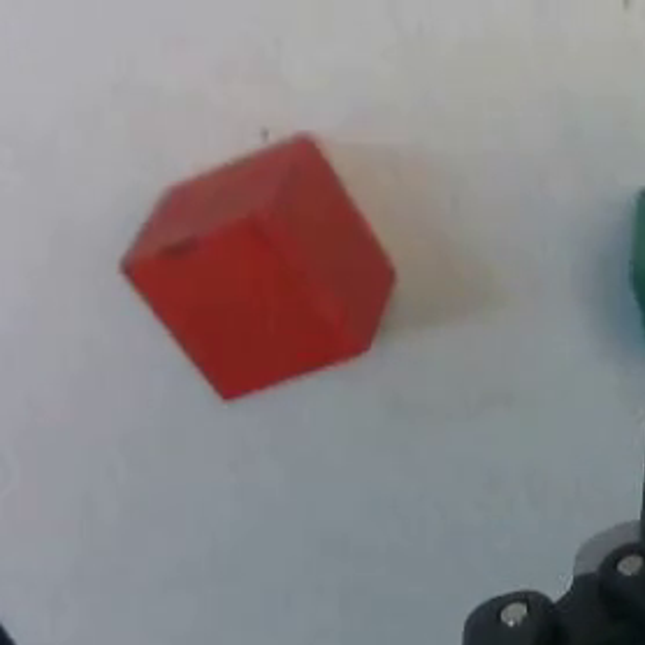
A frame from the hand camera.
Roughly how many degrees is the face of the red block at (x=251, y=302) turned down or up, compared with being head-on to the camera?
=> down by 34°
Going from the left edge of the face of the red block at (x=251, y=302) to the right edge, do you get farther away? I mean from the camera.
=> no
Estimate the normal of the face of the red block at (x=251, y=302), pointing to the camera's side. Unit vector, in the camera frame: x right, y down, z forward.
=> x=-0.22, y=0.54, z=-0.81
